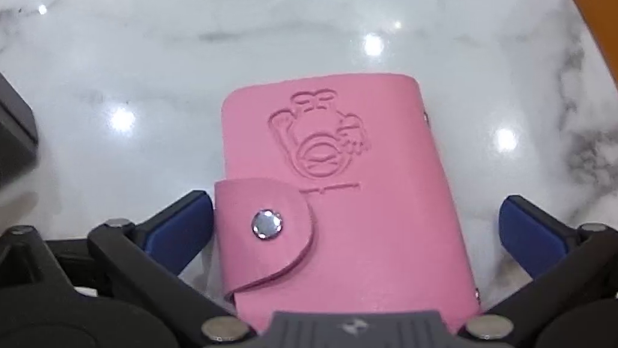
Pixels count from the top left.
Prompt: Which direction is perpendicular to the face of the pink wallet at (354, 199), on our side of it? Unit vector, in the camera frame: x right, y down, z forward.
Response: x=-0.07, y=-0.39, z=-0.92

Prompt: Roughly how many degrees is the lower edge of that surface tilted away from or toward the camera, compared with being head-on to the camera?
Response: 20° toward.

